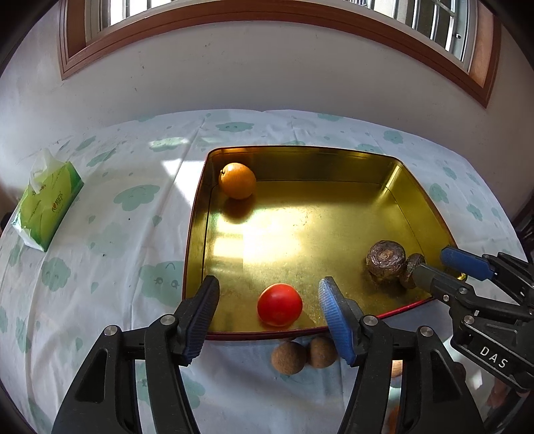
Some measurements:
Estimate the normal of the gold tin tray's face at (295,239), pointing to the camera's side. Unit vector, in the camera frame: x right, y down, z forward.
x=0.05, y=-0.64, z=-0.77
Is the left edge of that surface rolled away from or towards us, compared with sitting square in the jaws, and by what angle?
Towards by 3°.
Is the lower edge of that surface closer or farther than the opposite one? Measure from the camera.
Closer.
